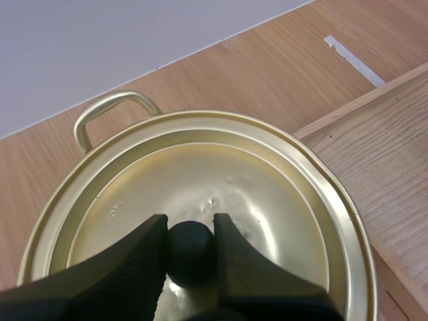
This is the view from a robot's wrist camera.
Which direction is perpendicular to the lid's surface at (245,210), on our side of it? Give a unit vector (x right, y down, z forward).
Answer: (-0.07, -0.44, -0.89)
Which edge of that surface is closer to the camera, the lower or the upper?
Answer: lower
